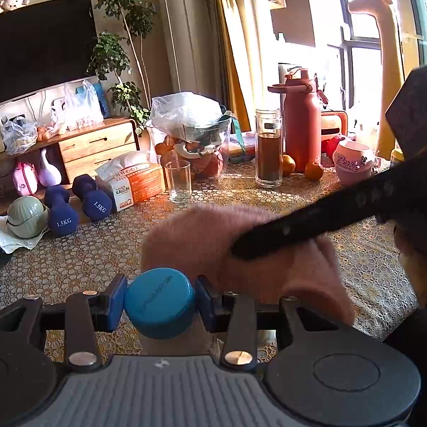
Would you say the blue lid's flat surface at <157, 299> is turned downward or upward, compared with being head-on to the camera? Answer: Upward
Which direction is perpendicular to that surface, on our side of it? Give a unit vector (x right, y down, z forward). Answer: x=-0.03, y=-0.70, z=-0.72
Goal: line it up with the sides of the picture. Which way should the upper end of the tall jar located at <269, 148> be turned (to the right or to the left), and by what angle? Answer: Turn it 2° to the left
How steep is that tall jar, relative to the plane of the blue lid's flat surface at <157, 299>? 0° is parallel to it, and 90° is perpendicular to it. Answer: 78°
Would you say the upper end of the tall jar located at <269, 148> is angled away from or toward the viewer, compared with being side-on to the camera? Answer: Toward the viewer
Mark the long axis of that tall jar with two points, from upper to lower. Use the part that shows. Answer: <269, 108> and <267, 188>
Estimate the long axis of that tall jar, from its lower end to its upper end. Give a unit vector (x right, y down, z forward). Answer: x=-0.03, y=-0.83, z=-0.56
